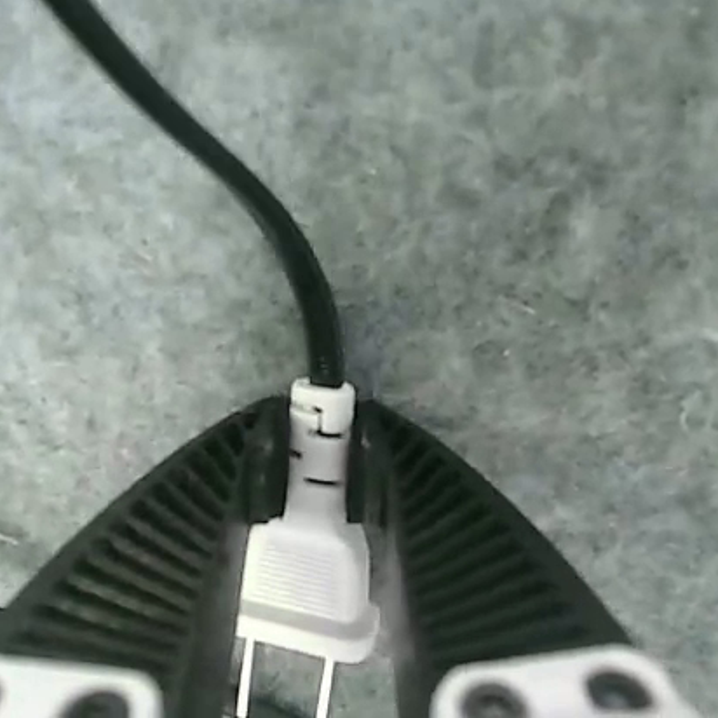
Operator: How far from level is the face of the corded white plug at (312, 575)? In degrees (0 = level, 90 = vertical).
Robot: 7 degrees
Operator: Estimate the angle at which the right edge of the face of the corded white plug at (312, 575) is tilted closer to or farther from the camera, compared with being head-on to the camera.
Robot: 5 degrees closer
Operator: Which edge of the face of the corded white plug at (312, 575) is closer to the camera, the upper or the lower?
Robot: Upper
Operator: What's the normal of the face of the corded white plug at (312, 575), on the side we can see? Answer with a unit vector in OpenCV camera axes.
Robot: [-0.03, 0.24, -0.97]
